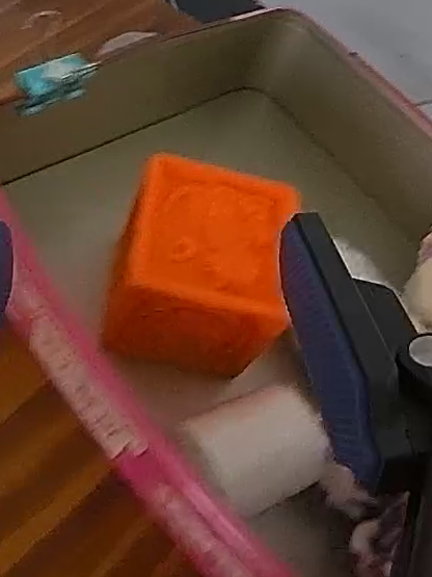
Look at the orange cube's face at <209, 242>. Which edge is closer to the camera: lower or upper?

Lower

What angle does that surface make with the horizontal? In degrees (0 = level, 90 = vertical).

2°

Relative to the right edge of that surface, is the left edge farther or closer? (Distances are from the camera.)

Closer

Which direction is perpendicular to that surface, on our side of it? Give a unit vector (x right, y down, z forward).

(0.34, -0.44, -0.83)

